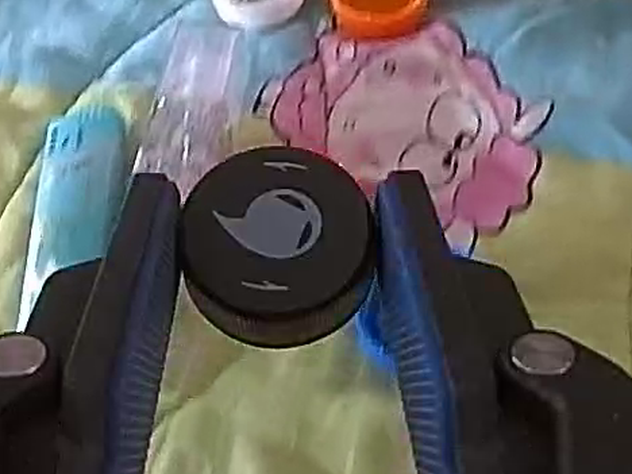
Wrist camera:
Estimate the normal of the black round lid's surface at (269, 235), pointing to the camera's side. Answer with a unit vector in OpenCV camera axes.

[-0.04, -0.45, -0.89]

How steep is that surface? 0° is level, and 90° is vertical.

5°

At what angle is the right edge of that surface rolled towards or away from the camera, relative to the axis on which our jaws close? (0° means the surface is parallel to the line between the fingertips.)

towards by 5°

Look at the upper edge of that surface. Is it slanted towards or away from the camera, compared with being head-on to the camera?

away

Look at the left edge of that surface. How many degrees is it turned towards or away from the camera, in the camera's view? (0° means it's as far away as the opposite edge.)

away by 6°

